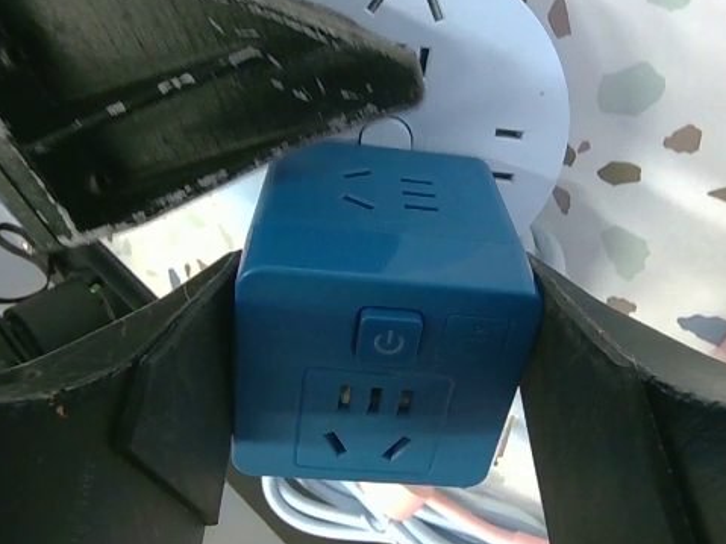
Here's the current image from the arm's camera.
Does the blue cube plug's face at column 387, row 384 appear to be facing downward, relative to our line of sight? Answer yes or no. yes
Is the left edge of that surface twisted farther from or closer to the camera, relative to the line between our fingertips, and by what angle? closer to the camera by 2 degrees
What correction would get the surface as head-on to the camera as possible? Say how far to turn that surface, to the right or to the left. turn it to the left by 3 degrees
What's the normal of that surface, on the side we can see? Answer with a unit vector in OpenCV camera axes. (0.00, 0.56, -0.83)
